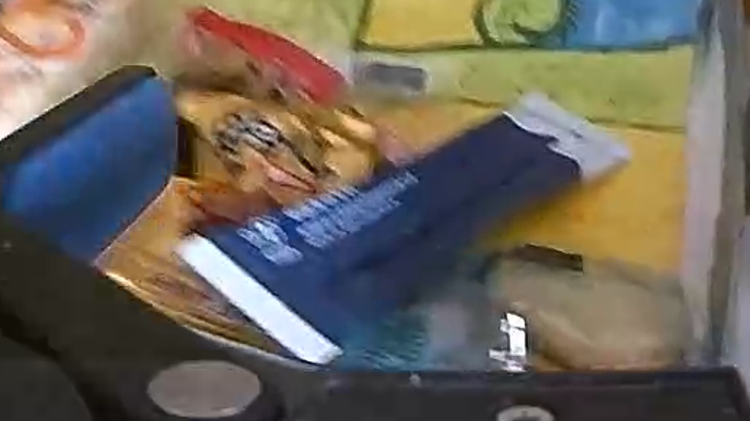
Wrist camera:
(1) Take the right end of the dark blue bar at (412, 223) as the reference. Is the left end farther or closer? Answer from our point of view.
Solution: Closer.
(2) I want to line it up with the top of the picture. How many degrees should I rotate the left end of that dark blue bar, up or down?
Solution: Turn it up by 30 deg.
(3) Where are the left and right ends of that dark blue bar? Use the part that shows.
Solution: (219, 331) and (601, 107)
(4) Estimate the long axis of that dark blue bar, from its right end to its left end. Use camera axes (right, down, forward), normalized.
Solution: x=-0.61, y=0.34, z=-0.72
